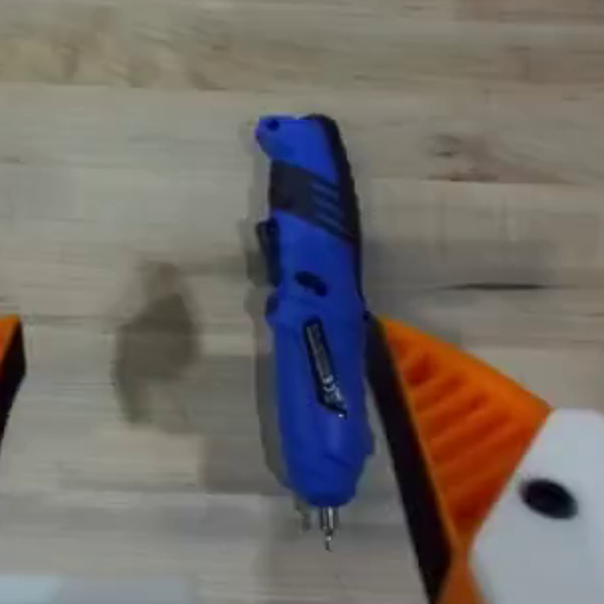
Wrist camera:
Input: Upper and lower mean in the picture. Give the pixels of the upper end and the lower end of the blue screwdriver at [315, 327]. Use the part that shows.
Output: [305, 112] and [326, 549]
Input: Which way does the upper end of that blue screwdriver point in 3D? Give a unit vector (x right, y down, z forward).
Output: [-0.05, -1.00, 0.05]
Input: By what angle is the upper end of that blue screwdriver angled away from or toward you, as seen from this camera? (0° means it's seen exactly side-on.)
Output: 1° away
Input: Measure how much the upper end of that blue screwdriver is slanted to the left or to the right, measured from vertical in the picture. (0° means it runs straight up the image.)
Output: 3° left
